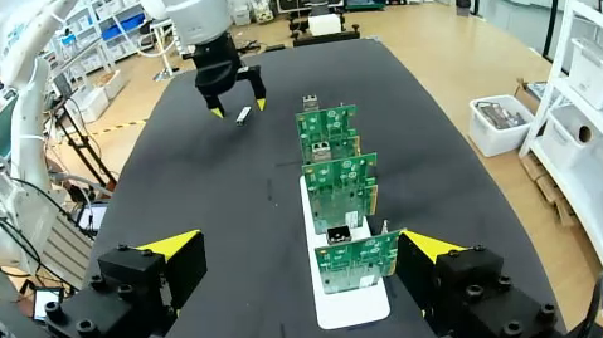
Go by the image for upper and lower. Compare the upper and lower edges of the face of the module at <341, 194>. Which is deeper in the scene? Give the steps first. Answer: Normal (right, down, forward): [0.06, 0.71, -0.70]
Result: the lower edge
